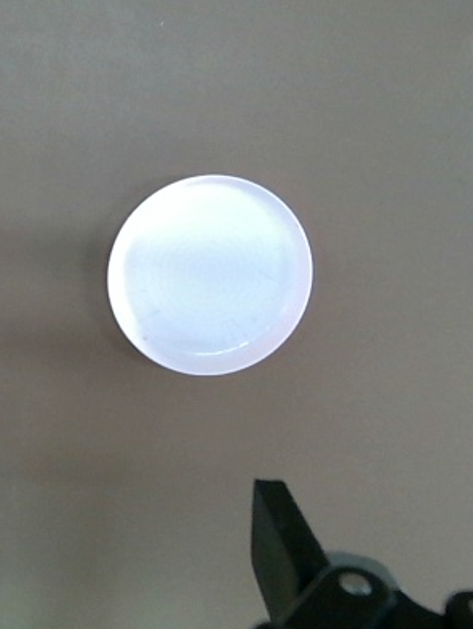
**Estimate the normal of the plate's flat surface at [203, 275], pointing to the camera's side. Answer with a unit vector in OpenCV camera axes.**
x=0.21, y=0.28, z=-0.94

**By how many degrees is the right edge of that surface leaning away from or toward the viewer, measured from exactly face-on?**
9° away

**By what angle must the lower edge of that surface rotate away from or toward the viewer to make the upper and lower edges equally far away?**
Turn it 13° toward the viewer

